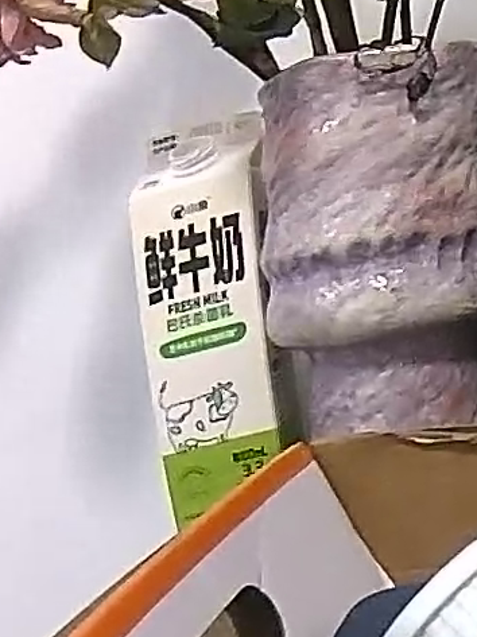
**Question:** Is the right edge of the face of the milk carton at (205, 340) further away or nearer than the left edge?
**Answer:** nearer

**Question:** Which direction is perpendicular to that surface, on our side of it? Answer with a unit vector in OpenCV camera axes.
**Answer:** x=-0.25, y=0.08, z=-0.97

